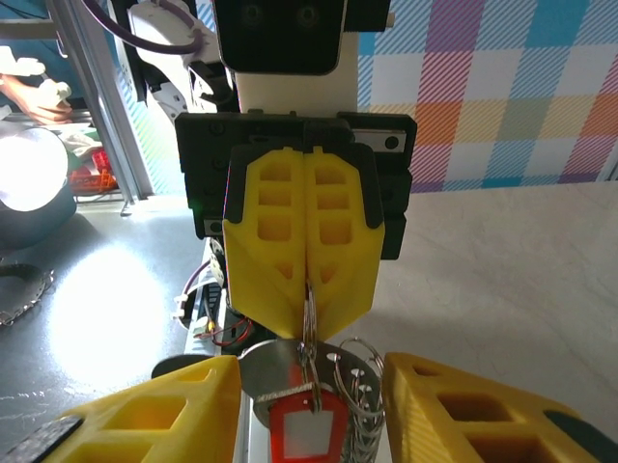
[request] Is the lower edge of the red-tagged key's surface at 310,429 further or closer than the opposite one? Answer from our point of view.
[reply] further
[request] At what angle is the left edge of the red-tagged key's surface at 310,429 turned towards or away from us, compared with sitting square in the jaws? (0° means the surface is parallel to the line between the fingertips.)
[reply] 1 degree towards us
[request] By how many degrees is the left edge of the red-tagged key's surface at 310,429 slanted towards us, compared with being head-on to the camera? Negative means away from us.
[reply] 2
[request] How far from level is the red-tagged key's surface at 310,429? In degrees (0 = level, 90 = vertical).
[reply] 74 degrees
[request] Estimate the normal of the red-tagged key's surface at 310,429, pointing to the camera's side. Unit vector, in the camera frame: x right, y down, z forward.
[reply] [0.02, 0.39, -0.92]
